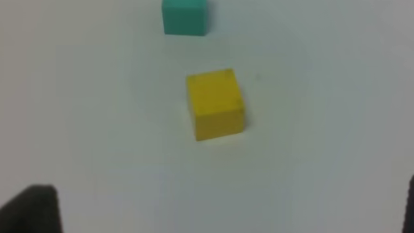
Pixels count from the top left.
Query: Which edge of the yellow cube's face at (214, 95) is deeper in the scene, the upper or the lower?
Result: Upper
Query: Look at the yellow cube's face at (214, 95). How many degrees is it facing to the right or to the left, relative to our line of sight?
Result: Right by 3 degrees
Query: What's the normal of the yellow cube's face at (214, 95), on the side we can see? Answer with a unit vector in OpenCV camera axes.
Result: x=0.03, y=-0.55, z=-0.83
